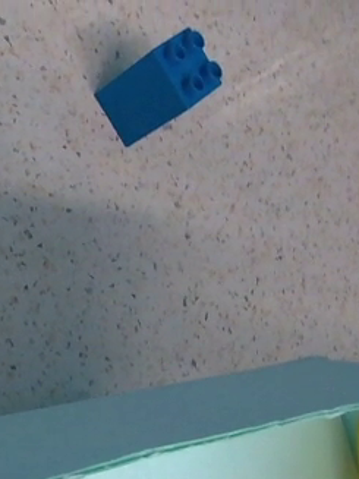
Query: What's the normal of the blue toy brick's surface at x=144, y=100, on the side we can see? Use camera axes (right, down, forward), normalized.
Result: [-0.46, 0.46, -0.76]
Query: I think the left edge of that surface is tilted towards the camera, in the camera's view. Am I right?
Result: nope
